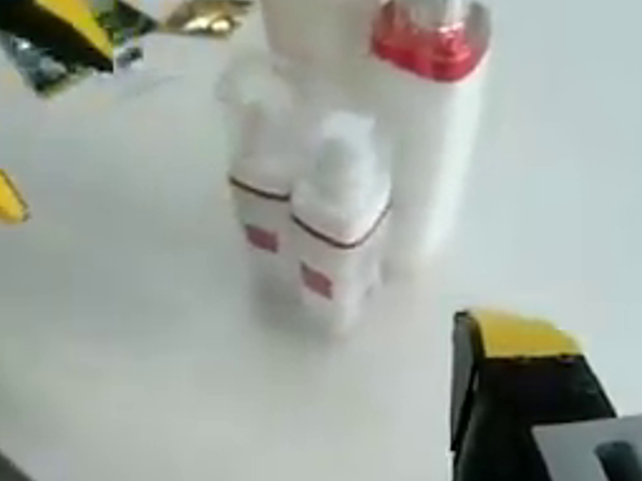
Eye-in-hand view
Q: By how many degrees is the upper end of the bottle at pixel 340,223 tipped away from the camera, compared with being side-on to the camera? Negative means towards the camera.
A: -47
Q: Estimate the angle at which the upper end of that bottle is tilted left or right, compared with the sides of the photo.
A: right by 5 degrees
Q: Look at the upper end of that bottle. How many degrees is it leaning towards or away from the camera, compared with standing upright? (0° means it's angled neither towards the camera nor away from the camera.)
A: away from the camera by 9 degrees
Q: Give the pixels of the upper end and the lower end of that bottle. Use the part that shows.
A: 347,112 and 327,333
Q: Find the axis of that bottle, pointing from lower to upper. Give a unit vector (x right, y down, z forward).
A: (0.03, -0.69, -0.72)
